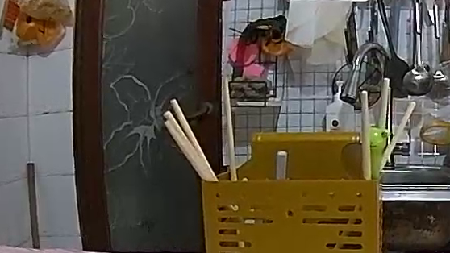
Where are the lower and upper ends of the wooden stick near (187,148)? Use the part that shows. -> (212,183) and (163,114)
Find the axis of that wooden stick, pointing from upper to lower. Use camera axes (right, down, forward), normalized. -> (0.53, 0.78, 0.32)
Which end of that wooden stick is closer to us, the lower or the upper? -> The upper end
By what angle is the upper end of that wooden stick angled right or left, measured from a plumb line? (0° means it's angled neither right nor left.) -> 32° left
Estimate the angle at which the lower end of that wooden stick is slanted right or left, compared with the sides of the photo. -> 36° right
